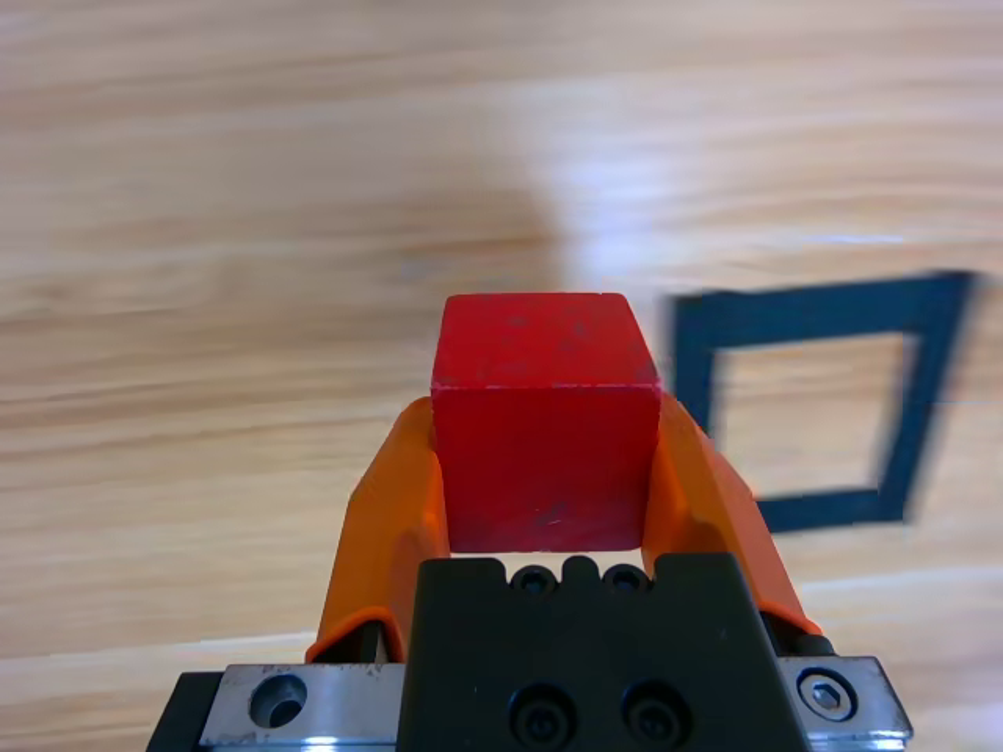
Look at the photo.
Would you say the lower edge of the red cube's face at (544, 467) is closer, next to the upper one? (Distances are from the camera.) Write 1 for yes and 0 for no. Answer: 0
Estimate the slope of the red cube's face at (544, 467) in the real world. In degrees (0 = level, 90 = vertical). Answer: 4°.
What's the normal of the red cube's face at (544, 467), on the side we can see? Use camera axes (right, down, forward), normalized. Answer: [0.02, 0.50, -0.87]
